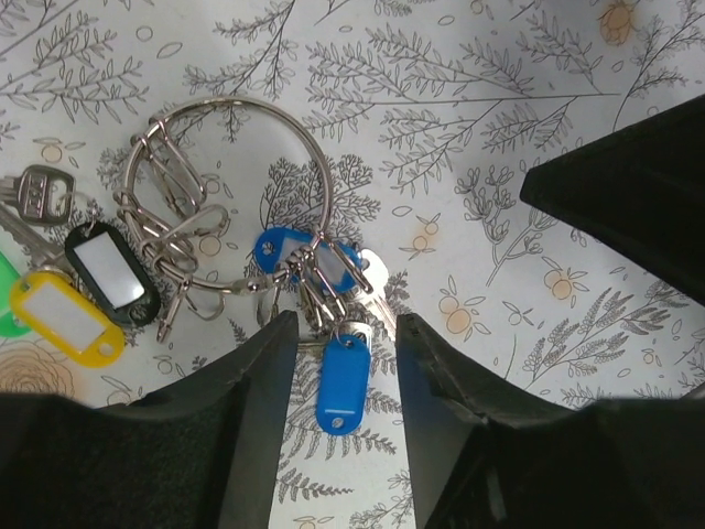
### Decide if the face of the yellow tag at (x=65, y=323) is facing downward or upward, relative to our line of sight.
Downward

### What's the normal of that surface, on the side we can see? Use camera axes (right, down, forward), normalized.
x=0.29, y=0.14, z=-0.95

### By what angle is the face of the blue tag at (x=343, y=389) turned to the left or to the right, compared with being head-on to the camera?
To the right by 4 degrees

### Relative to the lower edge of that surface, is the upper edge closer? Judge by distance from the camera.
Yes

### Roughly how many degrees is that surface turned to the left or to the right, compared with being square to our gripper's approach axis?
To the right by 7 degrees

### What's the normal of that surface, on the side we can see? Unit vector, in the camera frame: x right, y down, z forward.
x=0.09, y=0.13, z=-0.99

